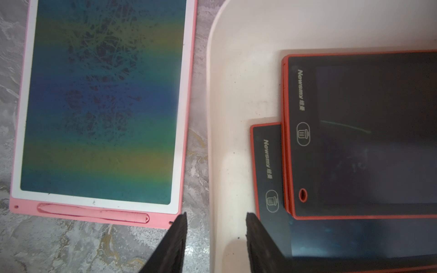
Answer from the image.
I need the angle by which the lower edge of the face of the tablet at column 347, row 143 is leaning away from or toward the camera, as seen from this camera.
2° away

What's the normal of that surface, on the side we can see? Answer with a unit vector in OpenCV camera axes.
[-0.01, -0.01, -1.00]

